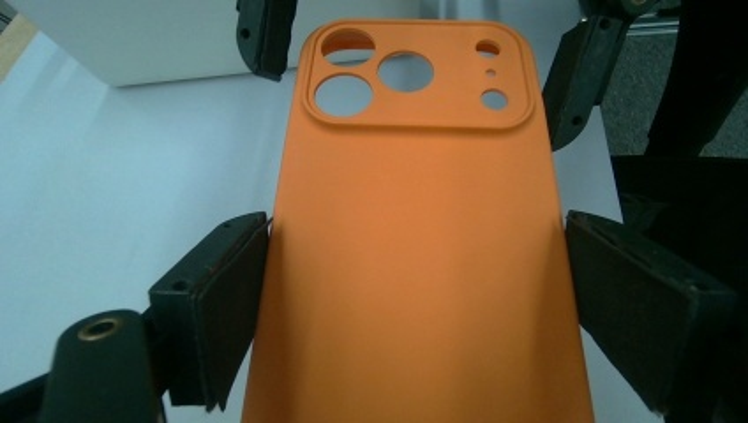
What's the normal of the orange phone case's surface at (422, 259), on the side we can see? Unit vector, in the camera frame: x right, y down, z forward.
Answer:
[-0.01, -0.38, -0.92]
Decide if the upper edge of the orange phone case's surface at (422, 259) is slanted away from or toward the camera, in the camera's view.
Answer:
away from the camera
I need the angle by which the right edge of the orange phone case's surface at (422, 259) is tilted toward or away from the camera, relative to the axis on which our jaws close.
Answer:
toward the camera by 1 deg
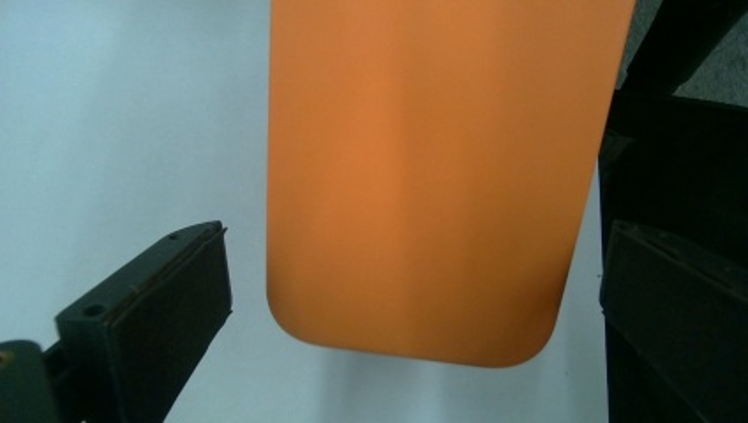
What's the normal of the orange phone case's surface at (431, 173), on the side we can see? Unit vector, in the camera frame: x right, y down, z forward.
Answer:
[-0.11, 0.24, -0.97]
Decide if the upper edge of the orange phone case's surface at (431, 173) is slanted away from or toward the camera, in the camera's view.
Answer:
toward the camera
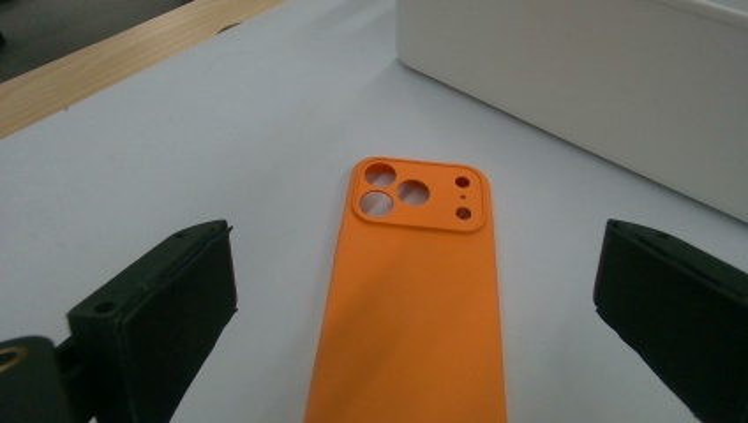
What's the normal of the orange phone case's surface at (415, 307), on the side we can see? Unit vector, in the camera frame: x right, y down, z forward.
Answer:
[0.02, -0.55, -0.83]
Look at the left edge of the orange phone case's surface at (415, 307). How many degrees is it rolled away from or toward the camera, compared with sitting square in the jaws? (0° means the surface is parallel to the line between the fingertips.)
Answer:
toward the camera by 1 deg
